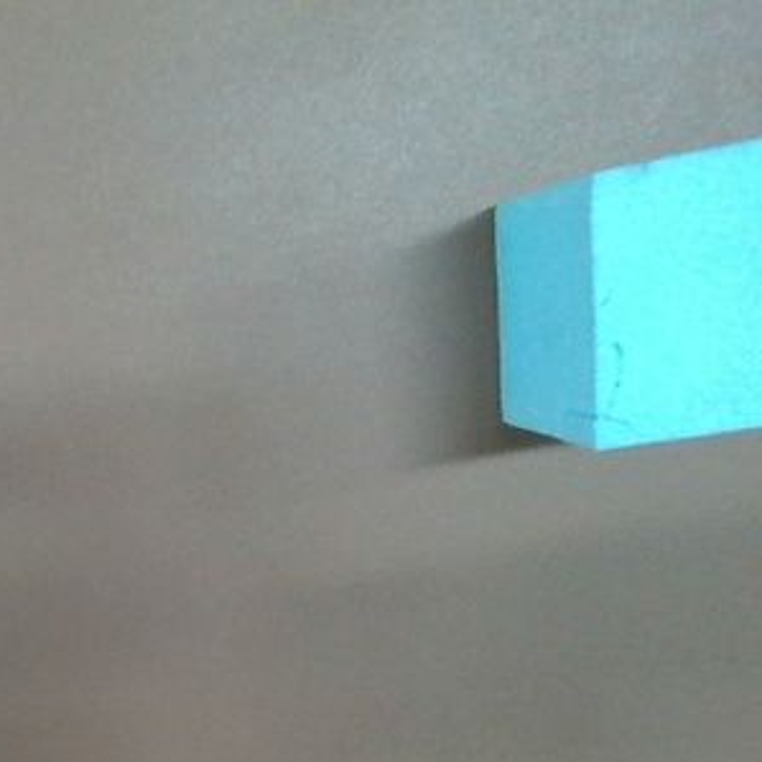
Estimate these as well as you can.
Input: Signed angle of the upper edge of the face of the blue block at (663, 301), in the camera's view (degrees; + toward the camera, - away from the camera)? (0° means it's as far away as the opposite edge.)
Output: 1
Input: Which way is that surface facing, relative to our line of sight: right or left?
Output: right
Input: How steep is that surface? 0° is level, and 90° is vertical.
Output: 1°
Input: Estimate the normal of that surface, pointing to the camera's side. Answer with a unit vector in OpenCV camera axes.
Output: [0.18, 0.06, -0.98]
